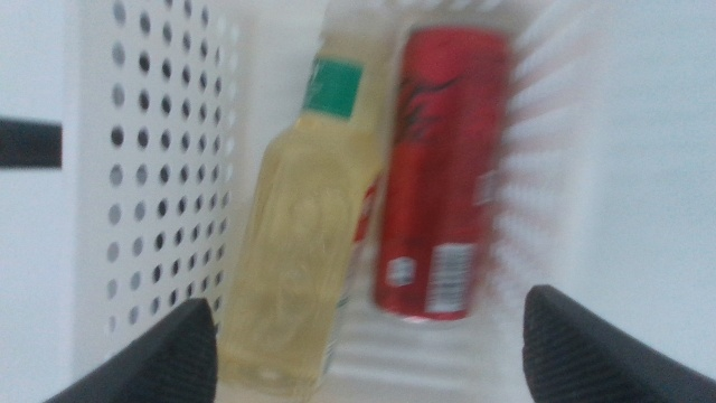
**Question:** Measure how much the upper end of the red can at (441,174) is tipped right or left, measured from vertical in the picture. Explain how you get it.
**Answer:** Ends: upper (458,21); lower (426,319)
Result: Right by 6°.

